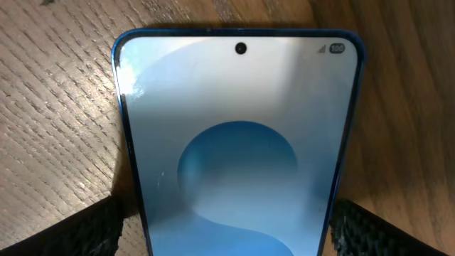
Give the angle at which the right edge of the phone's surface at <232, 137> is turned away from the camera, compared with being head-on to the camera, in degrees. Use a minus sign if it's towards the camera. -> 5
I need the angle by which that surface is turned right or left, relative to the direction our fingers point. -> 4 degrees right.
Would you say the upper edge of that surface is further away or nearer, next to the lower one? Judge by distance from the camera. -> Nearer.
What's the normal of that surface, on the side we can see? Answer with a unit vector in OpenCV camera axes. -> (0.06, 0.35, -0.93)
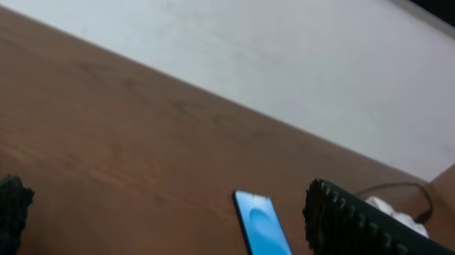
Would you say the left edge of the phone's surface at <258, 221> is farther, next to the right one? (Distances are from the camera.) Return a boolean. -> False
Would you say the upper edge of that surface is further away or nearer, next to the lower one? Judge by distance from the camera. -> Further away.
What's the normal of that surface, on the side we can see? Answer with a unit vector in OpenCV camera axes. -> (0.51, -0.69, -0.51)
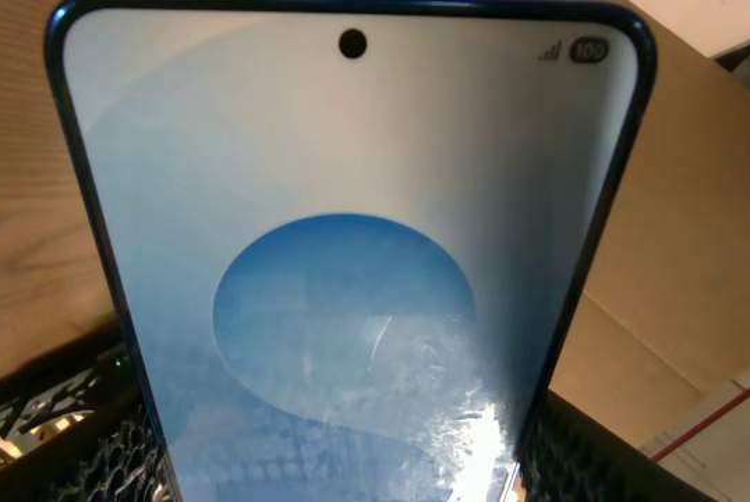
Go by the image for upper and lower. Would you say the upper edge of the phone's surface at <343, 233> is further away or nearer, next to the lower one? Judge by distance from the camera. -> Nearer.
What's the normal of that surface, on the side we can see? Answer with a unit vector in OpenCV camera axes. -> (0.04, 0.45, -0.89)
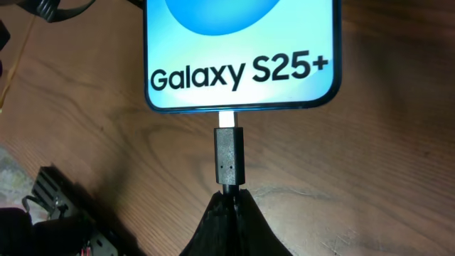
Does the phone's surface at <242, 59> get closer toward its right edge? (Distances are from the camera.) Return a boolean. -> True
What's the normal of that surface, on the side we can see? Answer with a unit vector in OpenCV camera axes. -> (-0.29, 0.01, -0.96)
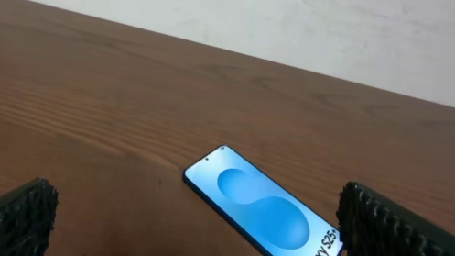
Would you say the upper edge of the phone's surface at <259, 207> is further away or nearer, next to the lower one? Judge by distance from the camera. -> Further away.
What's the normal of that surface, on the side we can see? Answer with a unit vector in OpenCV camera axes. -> (0.26, -0.74, -0.62)
